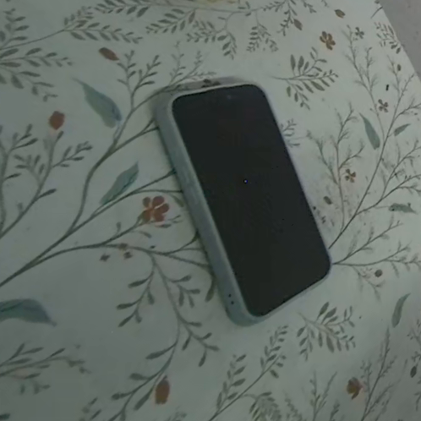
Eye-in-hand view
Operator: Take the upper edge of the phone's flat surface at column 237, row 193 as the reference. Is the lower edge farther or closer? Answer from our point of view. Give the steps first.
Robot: Normal (right, down, forward): x=0.59, y=-0.31, z=-0.74
Result: Closer.
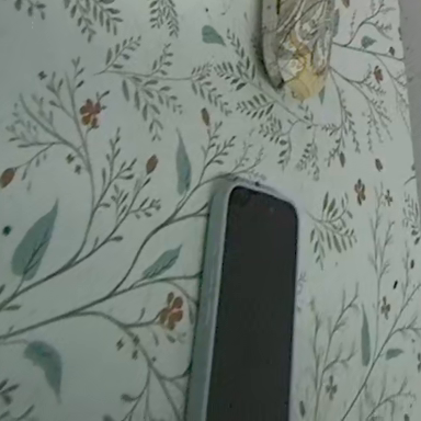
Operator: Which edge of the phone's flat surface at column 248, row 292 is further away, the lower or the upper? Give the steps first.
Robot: Normal (right, down, forward): x=0.80, y=-0.17, z=-0.58
Result: Upper.
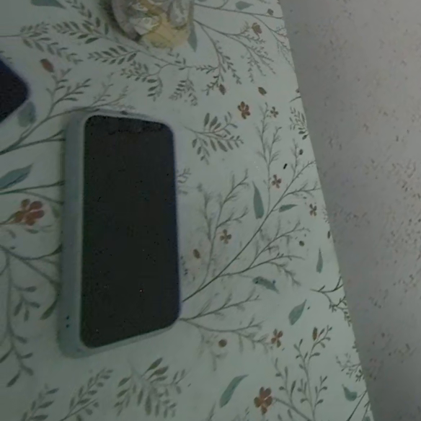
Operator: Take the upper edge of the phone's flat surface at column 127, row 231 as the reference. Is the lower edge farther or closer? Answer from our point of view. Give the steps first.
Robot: Normal (right, down, forward): x=0.77, y=-0.26, z=-0.58
Result: Closer.
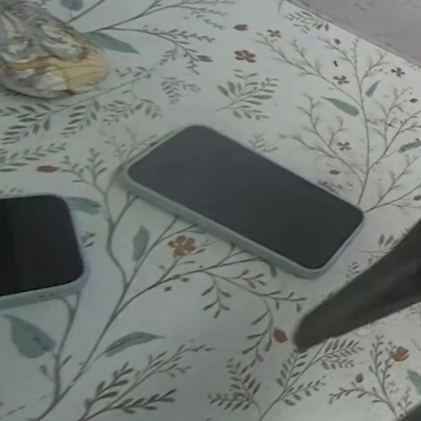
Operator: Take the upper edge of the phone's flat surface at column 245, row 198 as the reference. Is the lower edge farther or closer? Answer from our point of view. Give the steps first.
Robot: Normal (right, down, forward): x=0.05, y=-0.65, z=-0.76
Result: Closer.
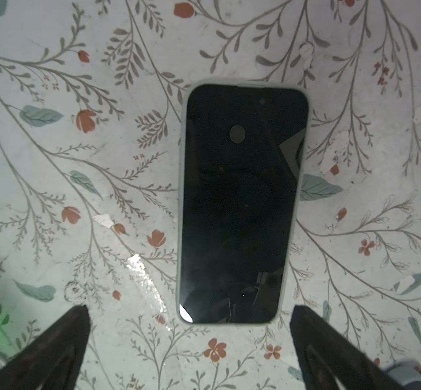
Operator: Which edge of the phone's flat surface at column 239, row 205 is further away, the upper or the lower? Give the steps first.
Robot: Normal (right, down, forward): x=0.11, y=0.22, z=-0.97
Result: Lower.
